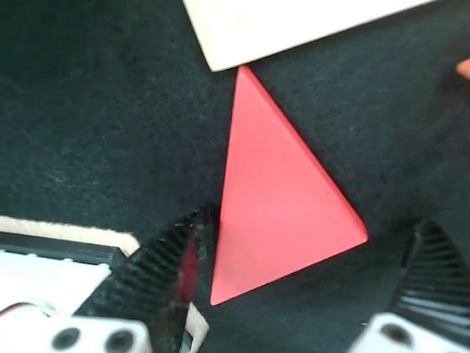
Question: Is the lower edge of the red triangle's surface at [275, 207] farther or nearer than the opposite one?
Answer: Farther

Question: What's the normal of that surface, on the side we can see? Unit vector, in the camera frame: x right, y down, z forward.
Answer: (-0.08, 0.51, -0.86)

